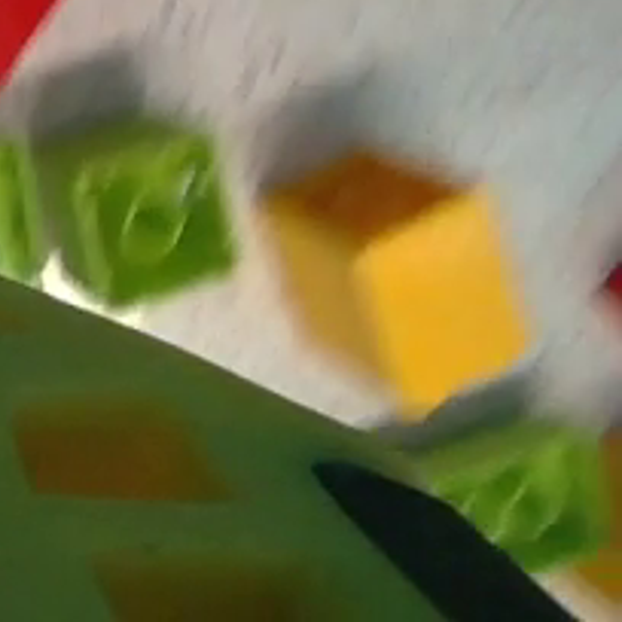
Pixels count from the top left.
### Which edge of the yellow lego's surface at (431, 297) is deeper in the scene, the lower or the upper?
The lower edge

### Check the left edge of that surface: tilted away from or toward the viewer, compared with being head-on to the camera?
Toward the viewer

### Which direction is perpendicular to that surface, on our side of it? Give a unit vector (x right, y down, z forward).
x=0.59, y=0.36, z=-0.72

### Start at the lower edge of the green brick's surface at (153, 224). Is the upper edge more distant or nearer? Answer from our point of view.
Nearer

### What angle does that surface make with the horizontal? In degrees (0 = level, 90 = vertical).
5°

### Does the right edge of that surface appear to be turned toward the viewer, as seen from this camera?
No

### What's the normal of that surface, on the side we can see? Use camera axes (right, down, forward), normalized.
x=0.55, y=0.35, z=-0.76

